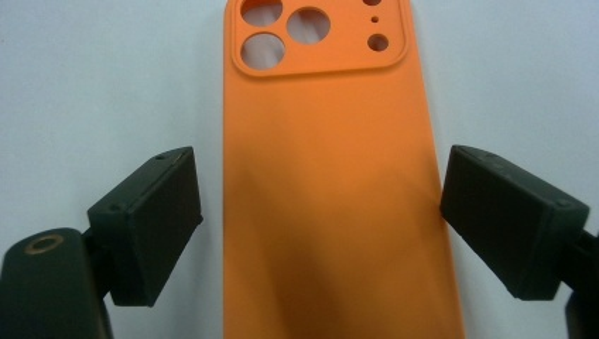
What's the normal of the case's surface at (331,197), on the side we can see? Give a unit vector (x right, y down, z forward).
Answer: (-0.04, -0.22, -0.97)
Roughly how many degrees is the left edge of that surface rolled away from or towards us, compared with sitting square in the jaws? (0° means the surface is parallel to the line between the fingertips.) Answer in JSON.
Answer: {"direction": "away", "degrees": 3}
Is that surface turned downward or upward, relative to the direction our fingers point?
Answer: up
